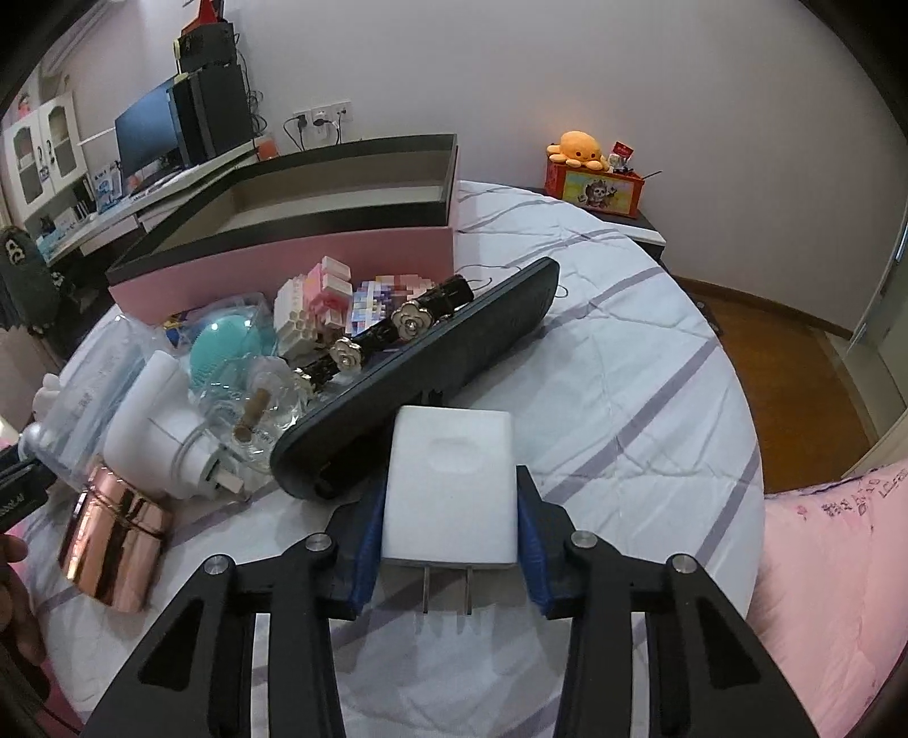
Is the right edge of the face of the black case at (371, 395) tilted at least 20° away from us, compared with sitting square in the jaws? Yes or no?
yes
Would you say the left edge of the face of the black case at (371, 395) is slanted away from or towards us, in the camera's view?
towards us
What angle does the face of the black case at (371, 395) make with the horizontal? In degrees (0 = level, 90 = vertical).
78°
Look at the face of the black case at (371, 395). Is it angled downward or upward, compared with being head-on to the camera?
downward
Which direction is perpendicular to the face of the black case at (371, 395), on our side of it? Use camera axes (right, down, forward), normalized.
x=0.71, y=0.34, z=-0.62
